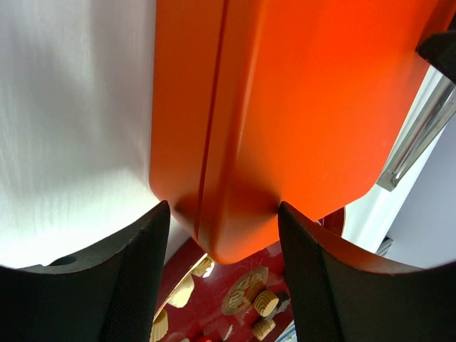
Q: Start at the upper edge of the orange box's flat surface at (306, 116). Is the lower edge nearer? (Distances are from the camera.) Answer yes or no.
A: no
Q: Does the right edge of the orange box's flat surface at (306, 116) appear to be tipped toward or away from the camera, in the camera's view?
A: away
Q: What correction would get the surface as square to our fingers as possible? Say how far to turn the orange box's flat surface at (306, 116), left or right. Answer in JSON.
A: {"turn": "left", "degrees": 40}
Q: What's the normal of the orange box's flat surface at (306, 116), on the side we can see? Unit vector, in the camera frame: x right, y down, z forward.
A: [0.63, 0.43, -0.64]
